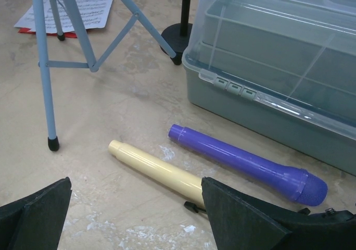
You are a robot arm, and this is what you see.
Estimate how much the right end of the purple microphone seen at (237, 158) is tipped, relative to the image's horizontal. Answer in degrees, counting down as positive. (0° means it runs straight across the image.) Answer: 24
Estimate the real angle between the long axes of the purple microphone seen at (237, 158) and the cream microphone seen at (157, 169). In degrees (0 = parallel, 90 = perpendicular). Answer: 2°
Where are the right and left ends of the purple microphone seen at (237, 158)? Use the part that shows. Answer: (324, 198) and (170, 128)
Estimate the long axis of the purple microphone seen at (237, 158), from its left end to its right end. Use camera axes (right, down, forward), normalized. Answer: (0.88, 0.39, -0.27)
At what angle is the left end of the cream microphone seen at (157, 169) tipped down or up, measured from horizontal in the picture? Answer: 27° up
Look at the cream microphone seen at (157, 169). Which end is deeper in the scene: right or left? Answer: Left
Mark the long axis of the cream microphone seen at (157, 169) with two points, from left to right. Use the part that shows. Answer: (109, 144) and (209, 196)
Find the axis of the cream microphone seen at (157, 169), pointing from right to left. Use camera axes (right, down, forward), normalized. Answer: (-0.90, -0.37, 0.24)
